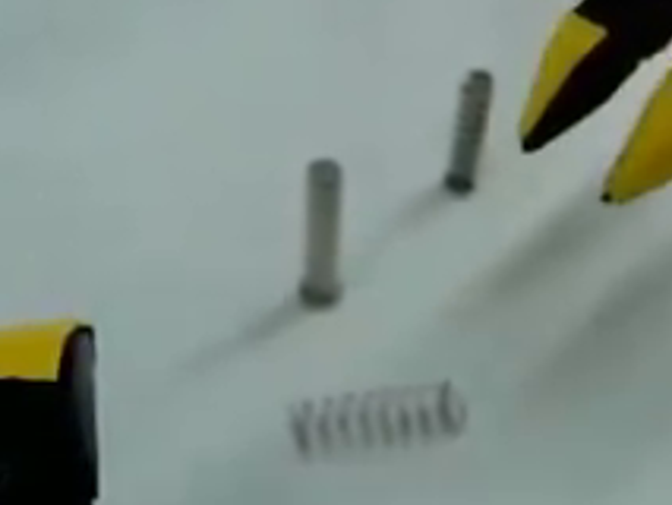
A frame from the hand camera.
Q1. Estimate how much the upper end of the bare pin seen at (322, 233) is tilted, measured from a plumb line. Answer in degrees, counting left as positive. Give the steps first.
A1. Ends: upper (327, 158); lower (319, 308)
Axis, lower to upper (right, down, forward): [0.06, -0.72, -0.69]
Up: [0.04, -0.72, -0.69]
Result: -1

